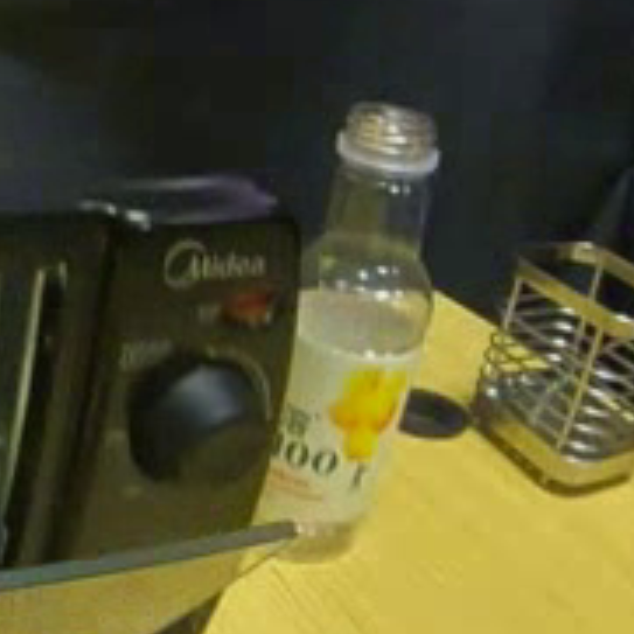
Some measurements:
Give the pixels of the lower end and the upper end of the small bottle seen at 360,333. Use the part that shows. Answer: 310,560 and 384,102
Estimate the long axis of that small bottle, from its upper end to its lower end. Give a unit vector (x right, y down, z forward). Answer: x=-0.13, y=0.98, z=0.17
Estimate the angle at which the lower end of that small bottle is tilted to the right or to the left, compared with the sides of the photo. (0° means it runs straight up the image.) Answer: Left by 9°.
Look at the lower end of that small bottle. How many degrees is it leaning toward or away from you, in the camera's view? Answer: Away by 11°.
